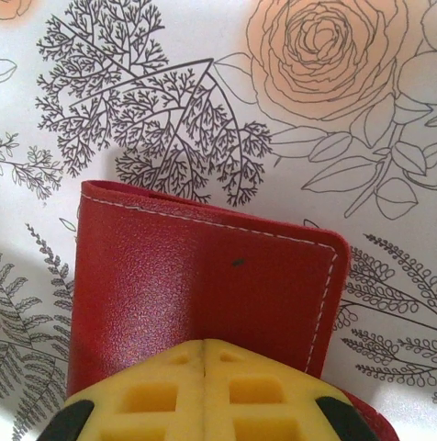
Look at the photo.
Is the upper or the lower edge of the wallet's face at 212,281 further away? lower
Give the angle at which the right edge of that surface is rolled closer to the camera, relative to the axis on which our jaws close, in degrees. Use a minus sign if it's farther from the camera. 16
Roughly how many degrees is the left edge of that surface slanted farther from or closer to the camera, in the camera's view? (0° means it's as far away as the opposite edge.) 14° farther
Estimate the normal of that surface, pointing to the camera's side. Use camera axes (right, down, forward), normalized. x=-0.22, y=0.17, z=-0.96
